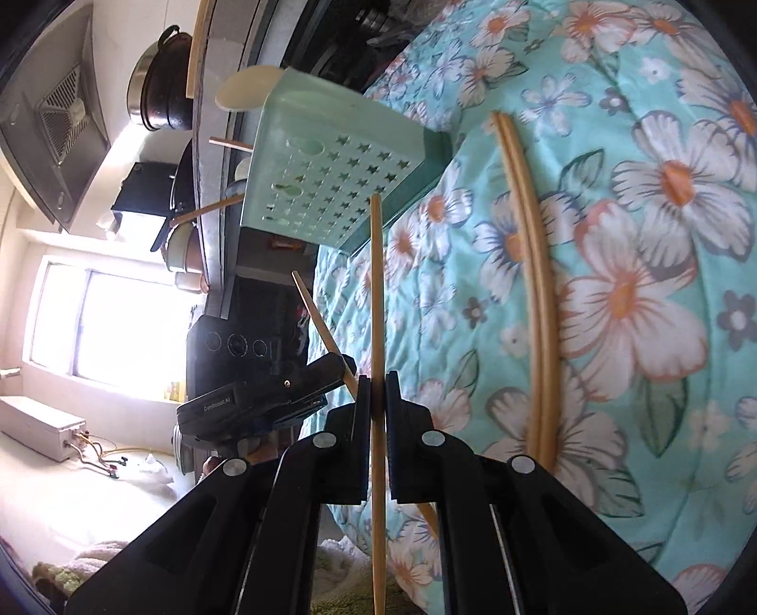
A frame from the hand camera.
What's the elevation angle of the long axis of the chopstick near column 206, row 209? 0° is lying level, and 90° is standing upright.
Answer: 64 deg
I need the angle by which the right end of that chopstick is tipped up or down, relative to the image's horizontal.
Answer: 20 deg up
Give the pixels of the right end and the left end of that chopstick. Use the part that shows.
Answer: column 244, row 196 and column 169, row 224
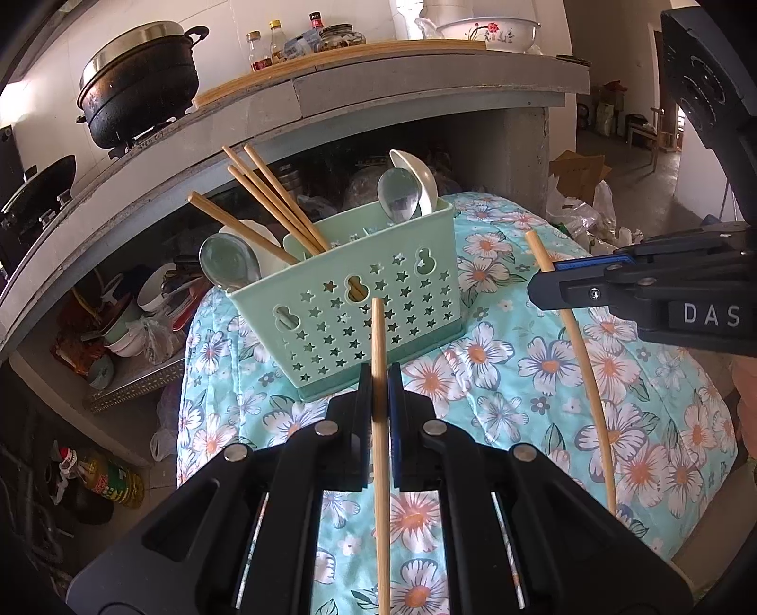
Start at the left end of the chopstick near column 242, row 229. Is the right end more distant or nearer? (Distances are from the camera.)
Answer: more distant
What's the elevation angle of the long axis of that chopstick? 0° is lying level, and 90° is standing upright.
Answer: 63 deg
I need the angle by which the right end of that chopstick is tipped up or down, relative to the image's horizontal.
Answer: 33 deg down
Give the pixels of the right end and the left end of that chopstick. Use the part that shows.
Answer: column 297, row 264 and column 189, row 195
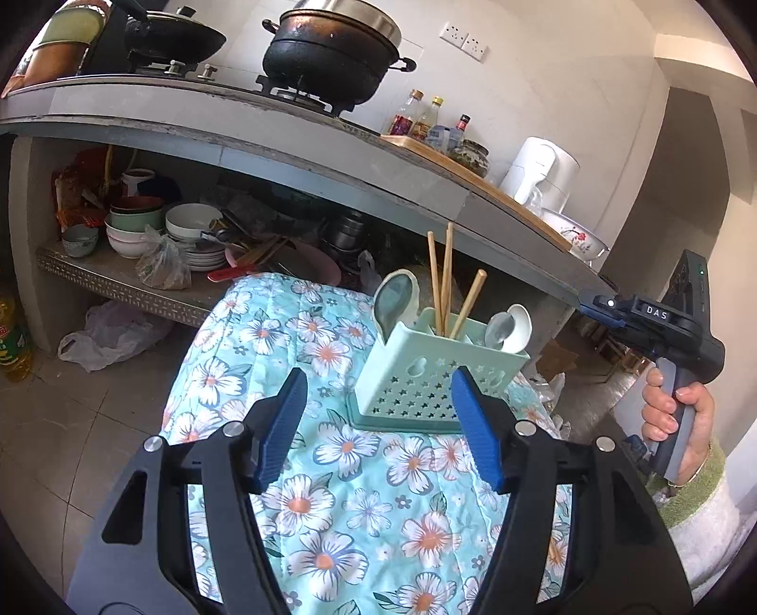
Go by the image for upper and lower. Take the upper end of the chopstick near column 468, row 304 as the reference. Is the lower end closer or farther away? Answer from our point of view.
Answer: farther away
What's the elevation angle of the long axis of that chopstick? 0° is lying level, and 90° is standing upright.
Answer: 63 deg
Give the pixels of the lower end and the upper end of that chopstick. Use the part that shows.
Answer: column 451, row 338 and column 483, row 270
